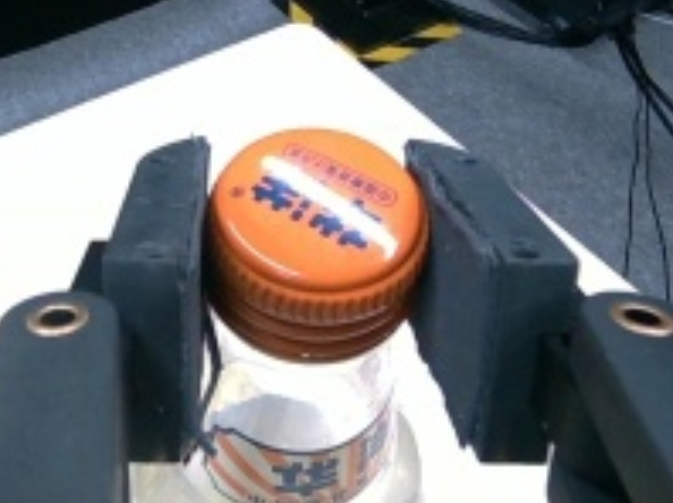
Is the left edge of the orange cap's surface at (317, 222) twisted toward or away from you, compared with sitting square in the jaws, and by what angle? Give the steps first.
Normal (right, down, forward): (0.11, -0.62, -0.78)
Line between the fingertips: (0.99, 0.00, 0.13)
Result: toward by 1 degree
